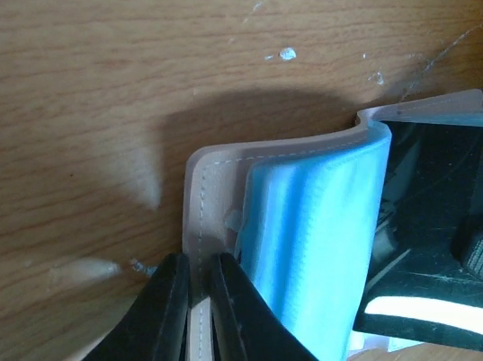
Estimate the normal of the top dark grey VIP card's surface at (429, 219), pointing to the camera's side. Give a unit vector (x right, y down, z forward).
x=-0.01, y=0.31, z=-0.95
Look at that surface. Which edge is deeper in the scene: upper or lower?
lower
